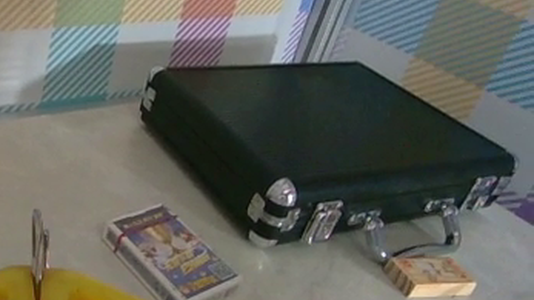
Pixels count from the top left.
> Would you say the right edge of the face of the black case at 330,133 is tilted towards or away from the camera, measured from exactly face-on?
away from the camera
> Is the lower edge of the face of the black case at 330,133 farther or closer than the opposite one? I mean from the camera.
closer
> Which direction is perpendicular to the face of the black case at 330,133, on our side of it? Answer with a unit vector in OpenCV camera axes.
x=0.34, y=-0.81, z=-0.47
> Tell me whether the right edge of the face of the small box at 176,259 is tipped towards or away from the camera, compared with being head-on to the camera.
away from the camera
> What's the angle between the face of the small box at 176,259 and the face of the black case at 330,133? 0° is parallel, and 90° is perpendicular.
1°
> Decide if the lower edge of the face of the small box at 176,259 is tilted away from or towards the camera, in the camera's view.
towards the camera
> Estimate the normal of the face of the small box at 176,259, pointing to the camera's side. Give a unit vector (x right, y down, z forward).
x=0.33, y=-0.81, z=-0.48
